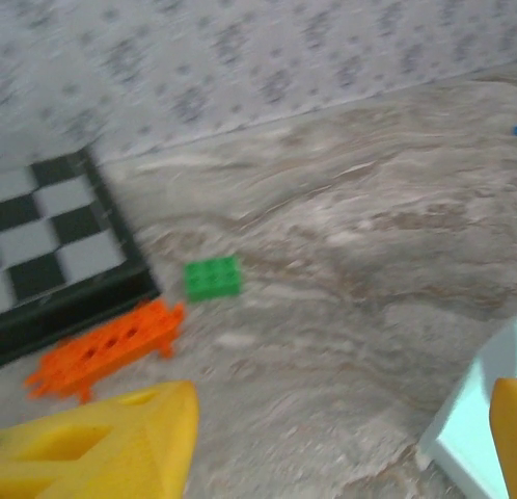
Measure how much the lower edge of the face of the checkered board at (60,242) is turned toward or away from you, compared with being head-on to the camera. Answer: 42 degrees toward
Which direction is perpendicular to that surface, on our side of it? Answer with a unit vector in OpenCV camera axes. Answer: x=-0.04, y=-0.61, z=-0.79
